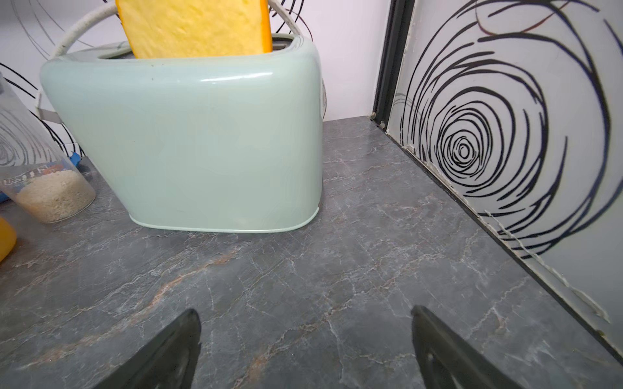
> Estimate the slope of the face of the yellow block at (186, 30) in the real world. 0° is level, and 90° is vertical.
77°
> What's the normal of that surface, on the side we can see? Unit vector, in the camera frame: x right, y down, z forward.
(-0.03, 0.47, -0.88)
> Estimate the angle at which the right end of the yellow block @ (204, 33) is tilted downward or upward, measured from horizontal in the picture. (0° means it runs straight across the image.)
Up by 1°
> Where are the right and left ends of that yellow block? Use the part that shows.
(271, 32) and (125, 34)
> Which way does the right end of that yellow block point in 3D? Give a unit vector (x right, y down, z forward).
(1.00, 0.02, -0.01)
